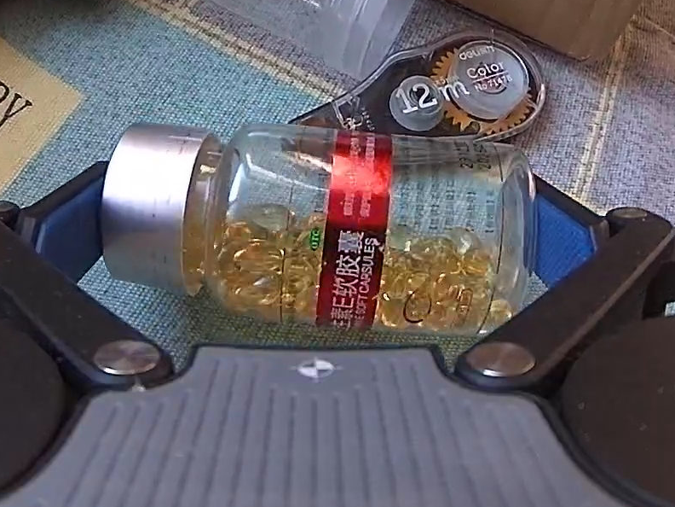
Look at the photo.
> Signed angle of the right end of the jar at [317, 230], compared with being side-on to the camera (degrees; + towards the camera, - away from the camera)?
-1
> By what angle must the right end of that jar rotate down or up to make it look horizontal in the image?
turn it 7° up
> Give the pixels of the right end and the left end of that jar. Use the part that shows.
[533, 250] and [102, 194]
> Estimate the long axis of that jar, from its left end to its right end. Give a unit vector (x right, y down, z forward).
(0.99, 0.13, 0.06)
